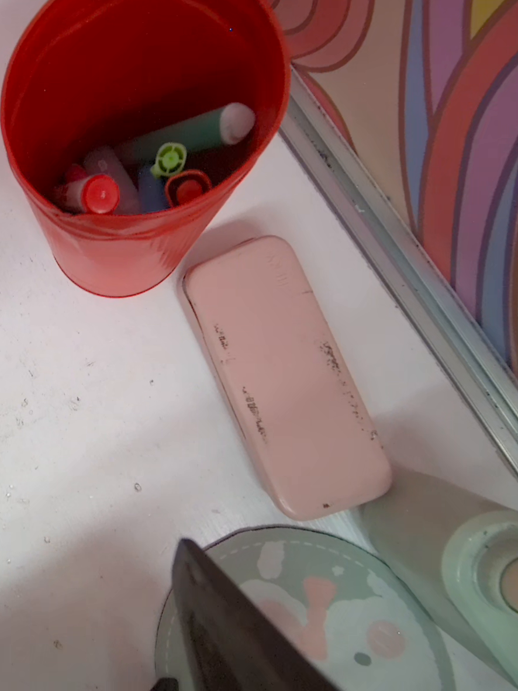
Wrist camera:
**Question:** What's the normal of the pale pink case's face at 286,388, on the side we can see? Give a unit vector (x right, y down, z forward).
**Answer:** (0.39, -0.08, -0.92)

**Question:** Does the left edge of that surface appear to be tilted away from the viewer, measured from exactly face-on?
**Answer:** No

